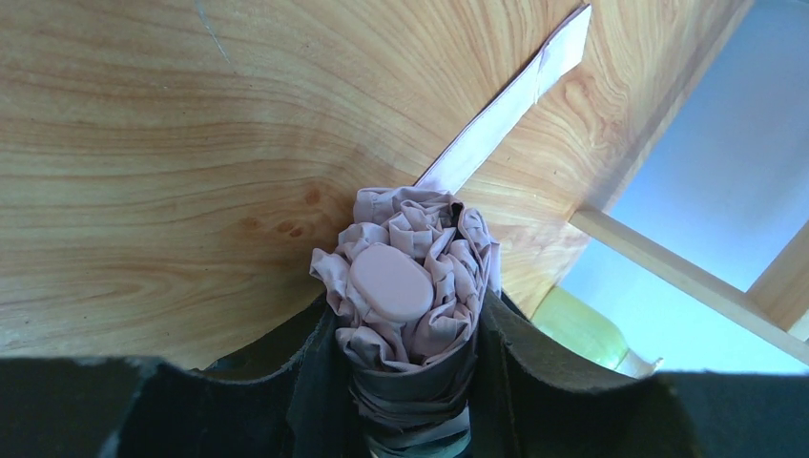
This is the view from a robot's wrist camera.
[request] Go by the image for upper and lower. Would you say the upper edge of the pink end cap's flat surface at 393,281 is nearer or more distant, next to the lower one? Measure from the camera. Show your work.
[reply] Normal (right, down, forward): [0.01, -0.55, -0.84]
Result: More distant
